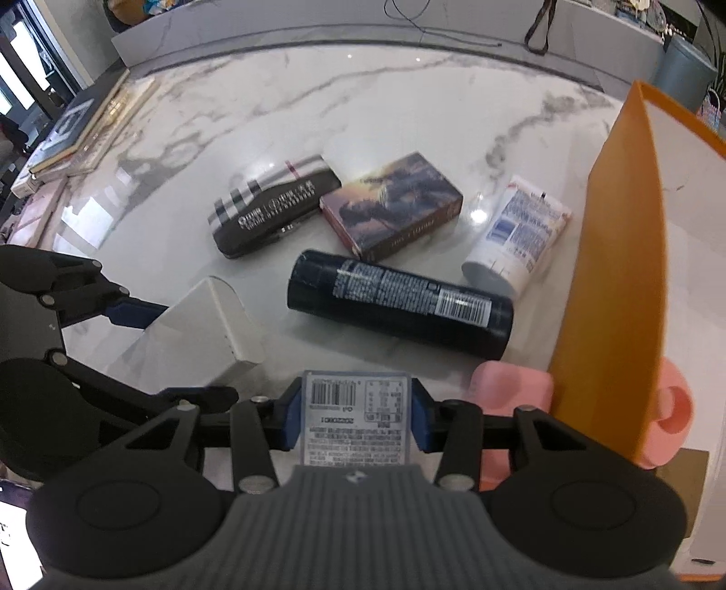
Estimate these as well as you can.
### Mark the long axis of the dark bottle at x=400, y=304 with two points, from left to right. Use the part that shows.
x=291, y=274 and x=509, y=336

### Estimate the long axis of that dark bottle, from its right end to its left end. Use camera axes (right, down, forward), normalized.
[-0.94, -0.26, 0.22]

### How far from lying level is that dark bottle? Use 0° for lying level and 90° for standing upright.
0°

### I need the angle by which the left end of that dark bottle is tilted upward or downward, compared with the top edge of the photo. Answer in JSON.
{"direction": "up", "degrees": 16}

